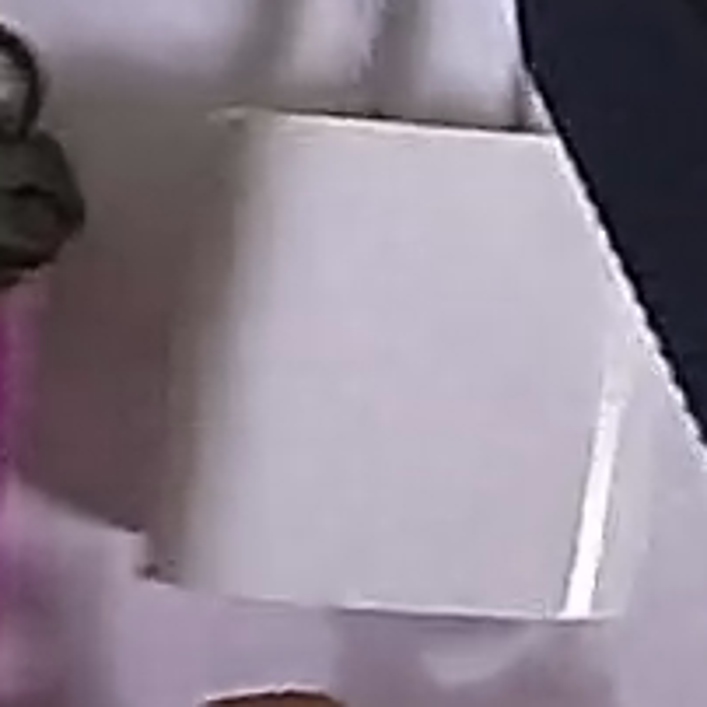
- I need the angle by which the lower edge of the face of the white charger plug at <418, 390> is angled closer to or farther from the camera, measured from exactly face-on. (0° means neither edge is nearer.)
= 4 degrees farther
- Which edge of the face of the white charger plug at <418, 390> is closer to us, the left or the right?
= Left
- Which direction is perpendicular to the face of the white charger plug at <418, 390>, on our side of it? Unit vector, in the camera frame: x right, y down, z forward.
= [0.13, 0.06, -0.99]
